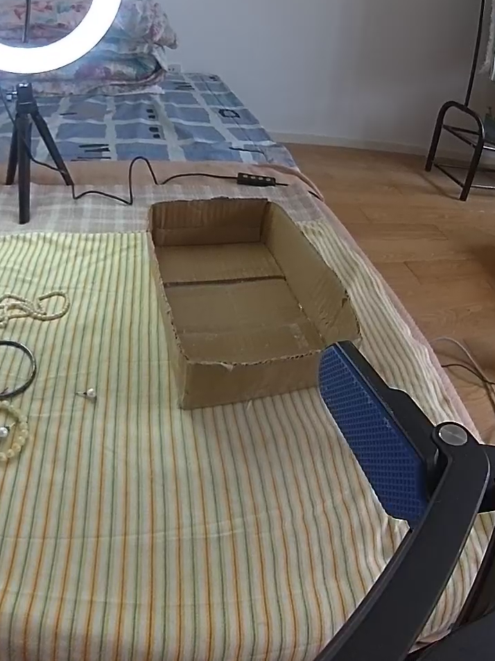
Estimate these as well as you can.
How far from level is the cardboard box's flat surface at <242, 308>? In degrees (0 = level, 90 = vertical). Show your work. Normal (right, down, forward): [0.16, -0.71, -0.69]
Up: [0.17, -0.69, -0.70]
Result: 1°
